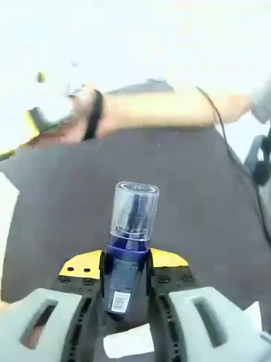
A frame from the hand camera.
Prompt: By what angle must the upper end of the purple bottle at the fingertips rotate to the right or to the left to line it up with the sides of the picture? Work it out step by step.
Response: Ends: upper (x=143, y=184); lower (x=112, y=316)
Result: turn it to the left by 13 degrees

